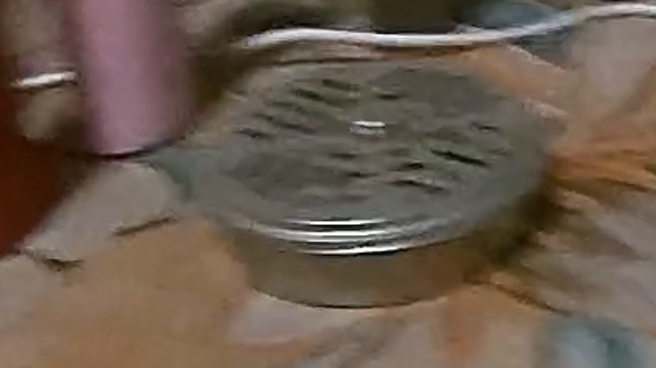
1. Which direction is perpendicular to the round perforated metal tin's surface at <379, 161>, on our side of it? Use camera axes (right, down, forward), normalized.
x=-0.11, y=-0.83, z=-0.55
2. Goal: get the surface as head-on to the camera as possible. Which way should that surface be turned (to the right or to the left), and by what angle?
Turn it right by 7 degrees.
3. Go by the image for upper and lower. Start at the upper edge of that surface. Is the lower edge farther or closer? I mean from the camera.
Closer.
